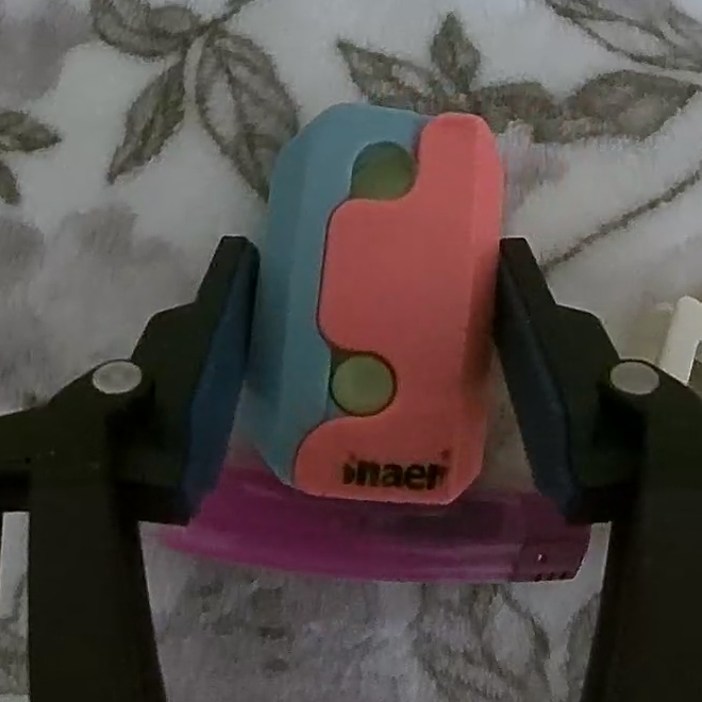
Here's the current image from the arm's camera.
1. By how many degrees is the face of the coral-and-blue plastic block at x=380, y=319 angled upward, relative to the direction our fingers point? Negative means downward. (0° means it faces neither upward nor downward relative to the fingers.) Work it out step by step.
Normal (right, down, forward): x=-0.03, y=0.01, z=-1.00
Fingers: x=0.01, y=-0.62, z=0.79
Result: 38
